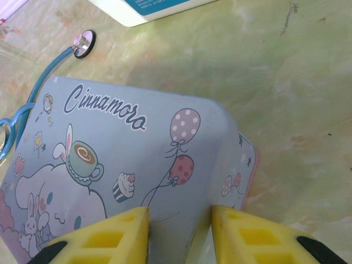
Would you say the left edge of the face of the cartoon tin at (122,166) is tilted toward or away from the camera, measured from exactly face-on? away from the camera
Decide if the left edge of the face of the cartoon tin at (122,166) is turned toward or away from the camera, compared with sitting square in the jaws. away from the camera
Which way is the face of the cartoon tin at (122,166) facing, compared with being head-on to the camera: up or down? up
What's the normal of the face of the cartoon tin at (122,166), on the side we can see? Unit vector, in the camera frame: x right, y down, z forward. (-0.53, -0.24, -0.81)
